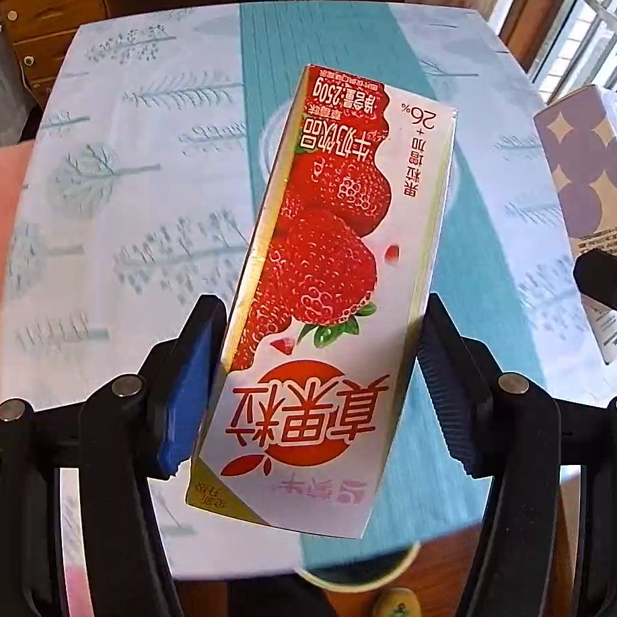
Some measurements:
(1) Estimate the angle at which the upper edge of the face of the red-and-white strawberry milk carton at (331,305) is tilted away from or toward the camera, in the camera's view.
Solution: 2° away
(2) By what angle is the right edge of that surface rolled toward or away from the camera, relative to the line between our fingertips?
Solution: 5° away
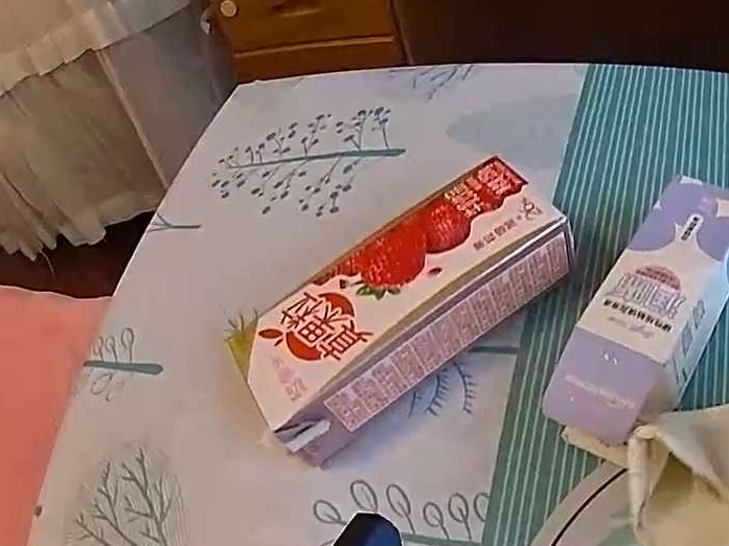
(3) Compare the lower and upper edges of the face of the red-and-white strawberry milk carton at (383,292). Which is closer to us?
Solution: lower
